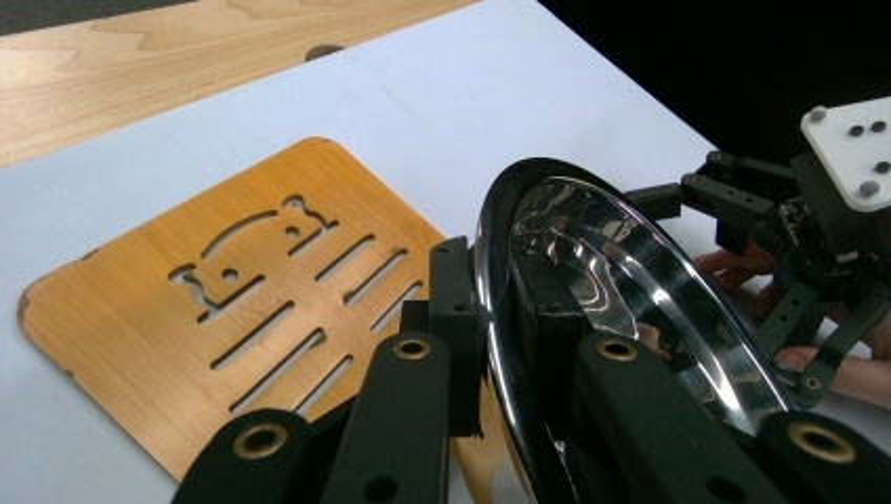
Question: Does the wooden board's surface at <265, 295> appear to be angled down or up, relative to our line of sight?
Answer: Up

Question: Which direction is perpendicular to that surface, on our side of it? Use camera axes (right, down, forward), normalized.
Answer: [0.40, -0.53, -0.75]

